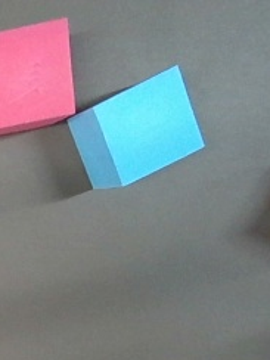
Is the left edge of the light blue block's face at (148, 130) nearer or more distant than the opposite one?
Nearer
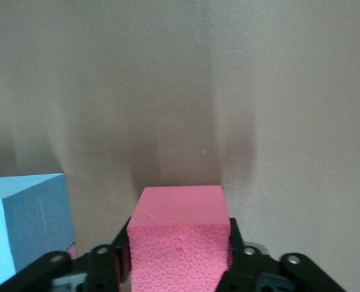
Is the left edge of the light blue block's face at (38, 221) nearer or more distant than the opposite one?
Nearer
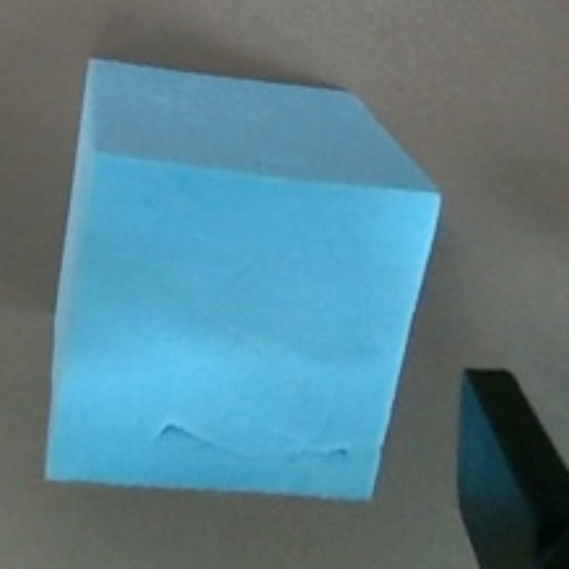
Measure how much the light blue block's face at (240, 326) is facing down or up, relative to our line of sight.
27° down
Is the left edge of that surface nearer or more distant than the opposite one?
Nearer
